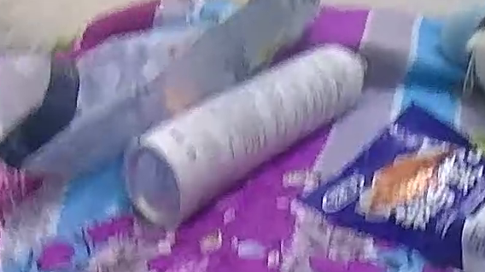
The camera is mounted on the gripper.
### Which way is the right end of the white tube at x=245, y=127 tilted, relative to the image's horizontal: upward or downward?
Upward.

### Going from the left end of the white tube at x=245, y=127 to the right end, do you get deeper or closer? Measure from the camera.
Deeper.

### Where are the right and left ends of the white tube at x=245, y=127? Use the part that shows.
x=365, y=62 and x=133, y=204

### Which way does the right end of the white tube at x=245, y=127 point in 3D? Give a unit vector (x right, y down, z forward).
x=0.66, y=-0.37, z=0.66

